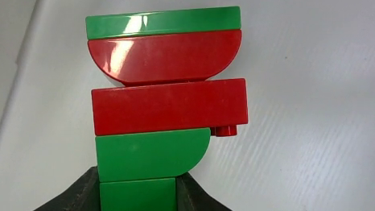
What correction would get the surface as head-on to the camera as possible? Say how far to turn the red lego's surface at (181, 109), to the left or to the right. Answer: turn it left by 7°
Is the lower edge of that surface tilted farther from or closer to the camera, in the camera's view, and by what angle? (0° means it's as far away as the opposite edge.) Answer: closer by 1°
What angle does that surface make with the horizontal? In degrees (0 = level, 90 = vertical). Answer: 11°
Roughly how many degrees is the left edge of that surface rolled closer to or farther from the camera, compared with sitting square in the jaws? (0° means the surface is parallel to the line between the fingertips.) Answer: closer by 2°
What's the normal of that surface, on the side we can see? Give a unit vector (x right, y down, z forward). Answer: [0.14, -0.03, -0.99]
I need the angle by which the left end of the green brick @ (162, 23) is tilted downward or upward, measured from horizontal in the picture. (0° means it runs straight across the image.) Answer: down by 4°
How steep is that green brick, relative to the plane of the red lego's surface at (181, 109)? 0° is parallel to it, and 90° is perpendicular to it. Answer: 1°
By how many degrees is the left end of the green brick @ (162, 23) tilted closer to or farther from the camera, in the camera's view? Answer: closer by 4°
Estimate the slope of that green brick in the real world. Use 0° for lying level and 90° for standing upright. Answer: 4°
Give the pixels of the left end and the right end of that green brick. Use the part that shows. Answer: (86, 29) and (240, 17)
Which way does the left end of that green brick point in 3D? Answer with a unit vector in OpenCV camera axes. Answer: [-0.99, 0.08, -0.13]
